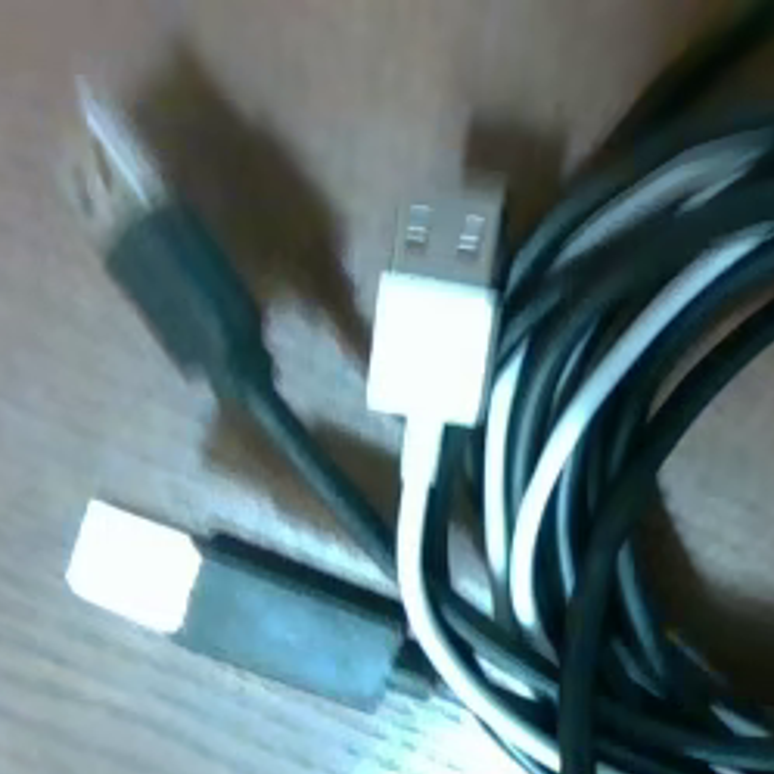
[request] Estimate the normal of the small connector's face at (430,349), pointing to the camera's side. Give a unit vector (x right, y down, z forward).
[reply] [-0.28, 0.10, -0.96]
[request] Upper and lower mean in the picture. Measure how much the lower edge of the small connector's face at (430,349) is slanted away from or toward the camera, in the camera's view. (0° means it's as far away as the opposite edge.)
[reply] 4° away
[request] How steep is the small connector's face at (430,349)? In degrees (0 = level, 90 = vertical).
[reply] 8°
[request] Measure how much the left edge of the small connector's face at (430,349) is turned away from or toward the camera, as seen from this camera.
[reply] 14° away
